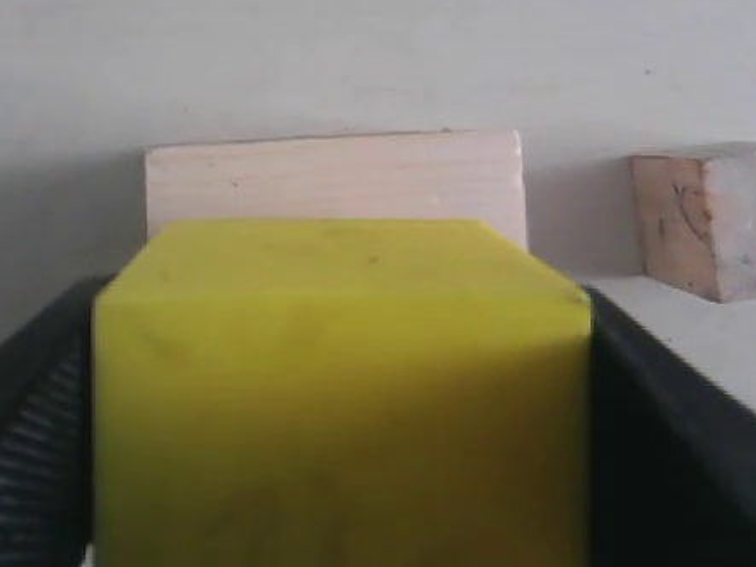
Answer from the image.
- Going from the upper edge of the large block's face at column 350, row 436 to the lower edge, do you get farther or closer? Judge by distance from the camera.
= farther
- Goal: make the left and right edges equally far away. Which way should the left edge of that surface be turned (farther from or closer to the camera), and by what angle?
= turn it farther from the camera by 6°
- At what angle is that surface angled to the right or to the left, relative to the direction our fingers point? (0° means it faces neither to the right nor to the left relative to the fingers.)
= right by 5°
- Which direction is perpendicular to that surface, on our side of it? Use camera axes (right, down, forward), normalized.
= (0.13, 0.15, -0.98)
